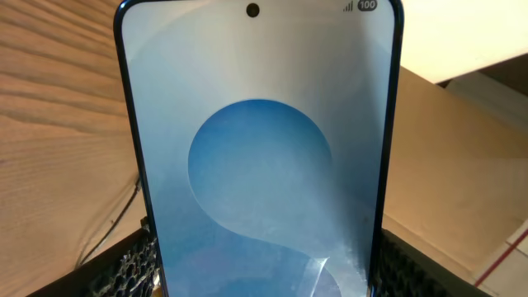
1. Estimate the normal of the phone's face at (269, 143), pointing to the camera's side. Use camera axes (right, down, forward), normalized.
x=-0.05, y=0.27, z=-0.96
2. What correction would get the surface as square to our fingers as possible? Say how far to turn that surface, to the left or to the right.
Turn it to the right by 2°.
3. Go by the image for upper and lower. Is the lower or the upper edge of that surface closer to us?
The upper edge.
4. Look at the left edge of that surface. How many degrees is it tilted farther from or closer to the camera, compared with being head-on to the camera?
Farther from the camera by 2°.
